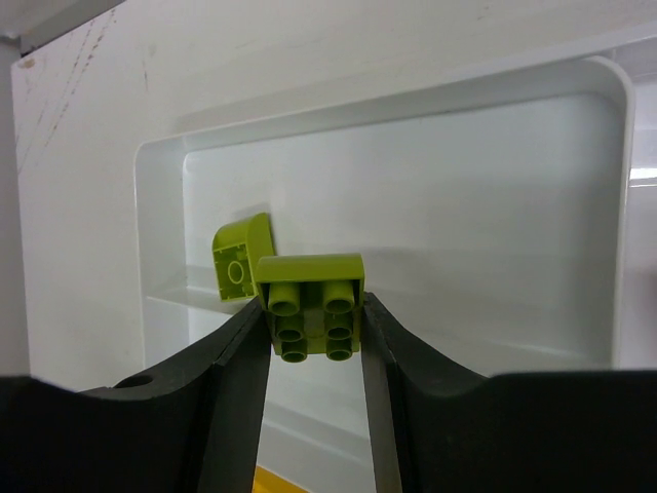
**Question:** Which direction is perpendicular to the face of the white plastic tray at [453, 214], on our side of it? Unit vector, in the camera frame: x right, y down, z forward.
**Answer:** x=-0.60, y=0.08, z=-0.80

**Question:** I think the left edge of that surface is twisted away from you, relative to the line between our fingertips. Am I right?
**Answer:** Yes

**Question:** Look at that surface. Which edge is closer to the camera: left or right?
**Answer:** The right edge

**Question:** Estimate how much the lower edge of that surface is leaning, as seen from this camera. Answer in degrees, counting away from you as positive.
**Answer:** 1

